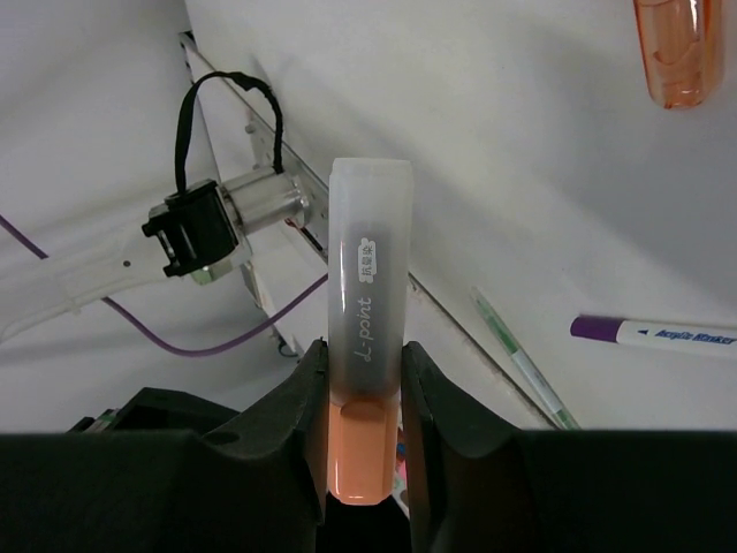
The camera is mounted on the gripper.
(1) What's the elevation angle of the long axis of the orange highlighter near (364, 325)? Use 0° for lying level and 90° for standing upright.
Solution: 20 degrees
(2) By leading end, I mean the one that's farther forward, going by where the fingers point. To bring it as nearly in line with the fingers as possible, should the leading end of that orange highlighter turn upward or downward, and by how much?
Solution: Turn it down by 57 degrees
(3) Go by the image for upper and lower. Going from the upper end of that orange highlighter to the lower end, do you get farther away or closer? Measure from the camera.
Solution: Farther away
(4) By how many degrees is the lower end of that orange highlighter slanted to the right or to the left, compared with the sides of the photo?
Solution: Left by 2 degrees
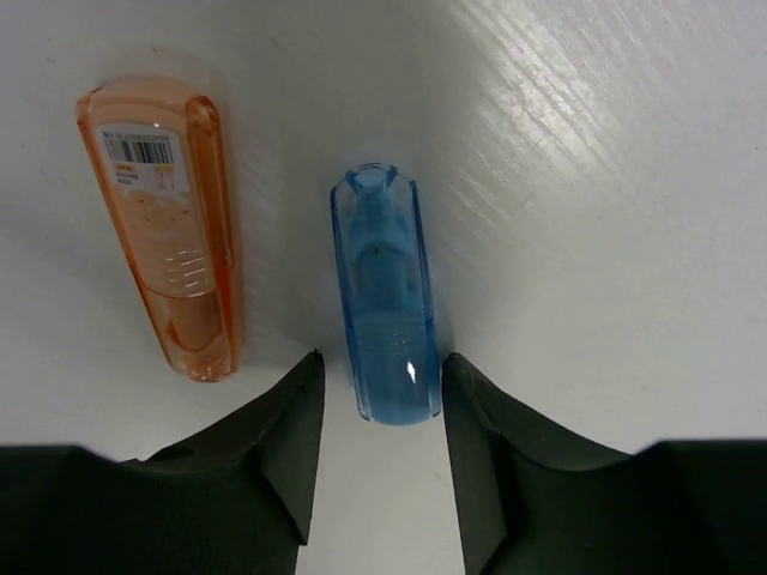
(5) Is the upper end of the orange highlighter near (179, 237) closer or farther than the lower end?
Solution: Closer
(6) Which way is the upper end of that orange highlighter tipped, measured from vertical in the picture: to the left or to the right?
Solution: Left
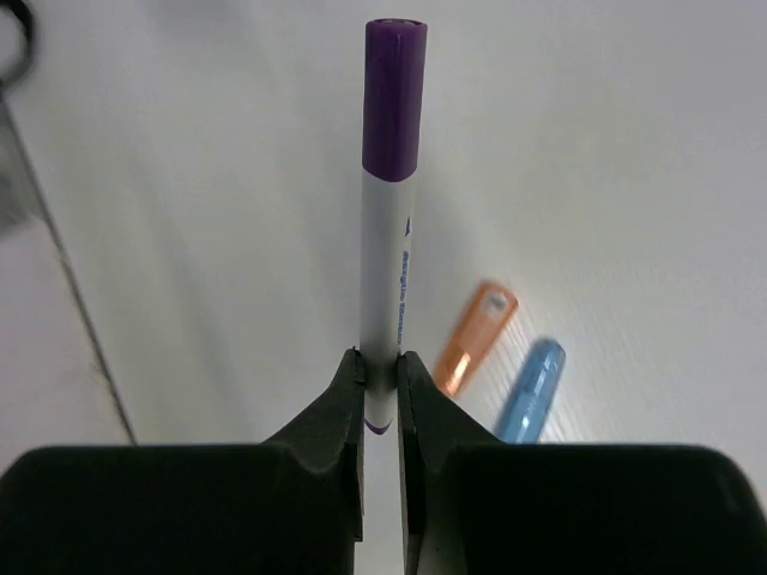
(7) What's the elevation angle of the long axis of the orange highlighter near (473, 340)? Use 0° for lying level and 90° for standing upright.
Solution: 4 degrees
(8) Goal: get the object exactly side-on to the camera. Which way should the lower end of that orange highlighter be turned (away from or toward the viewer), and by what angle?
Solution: Turn it toward the viewer by 8 degrees
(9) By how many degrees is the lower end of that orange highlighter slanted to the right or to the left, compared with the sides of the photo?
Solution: Left by 31 degrees
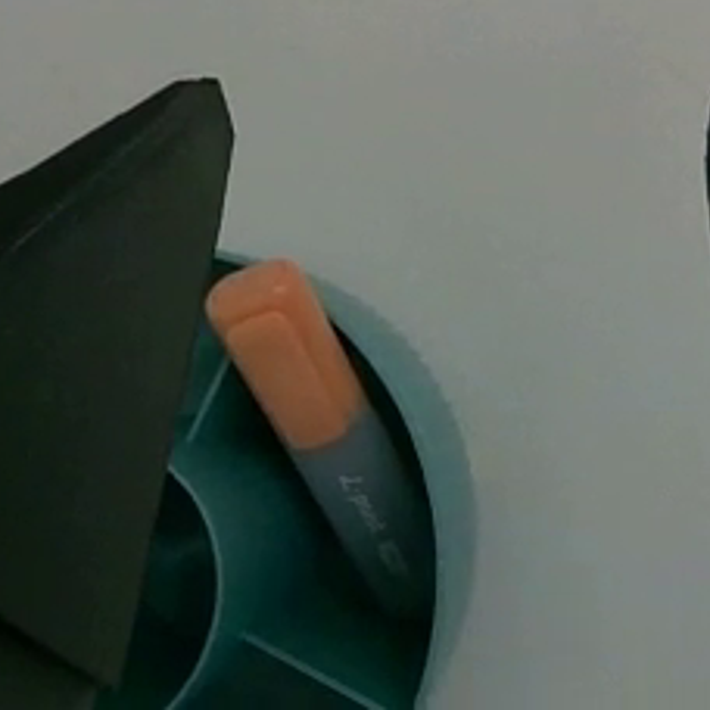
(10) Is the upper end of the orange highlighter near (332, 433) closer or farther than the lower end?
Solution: Closer
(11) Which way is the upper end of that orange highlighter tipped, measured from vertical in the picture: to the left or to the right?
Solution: Left
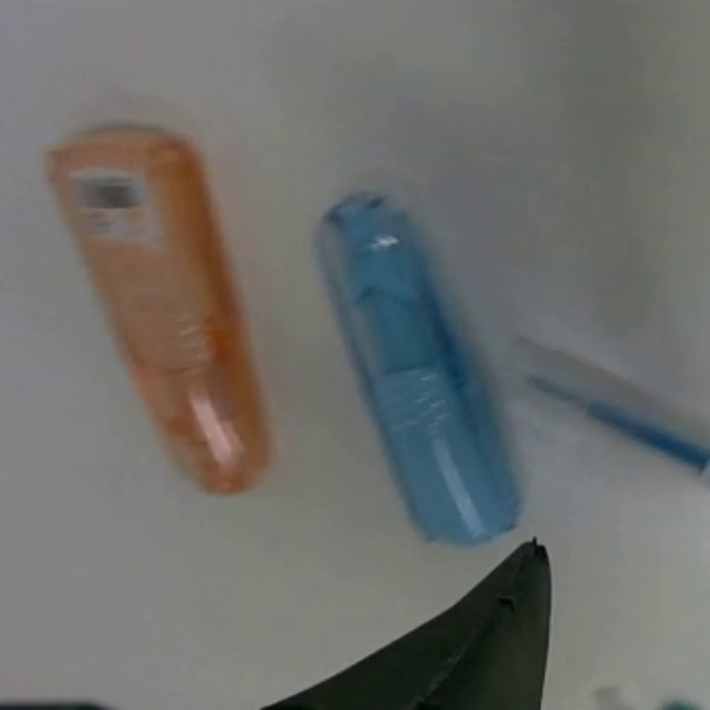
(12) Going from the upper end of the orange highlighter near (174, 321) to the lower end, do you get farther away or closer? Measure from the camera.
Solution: Farther away
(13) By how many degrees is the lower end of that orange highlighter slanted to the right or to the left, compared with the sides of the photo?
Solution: Right by 20 degrees
